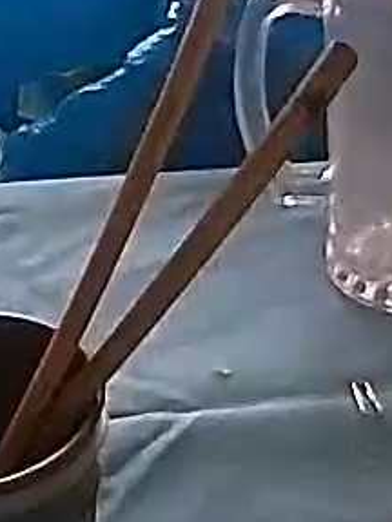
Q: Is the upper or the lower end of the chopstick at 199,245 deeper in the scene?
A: Lower.
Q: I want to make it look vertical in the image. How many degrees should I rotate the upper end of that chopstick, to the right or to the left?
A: Turn it left by 38°.
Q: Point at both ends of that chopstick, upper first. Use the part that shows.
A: 345,43 and 40,439
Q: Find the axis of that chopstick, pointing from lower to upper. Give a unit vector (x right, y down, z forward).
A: x=0.51, y=-0.63, z=-0.59
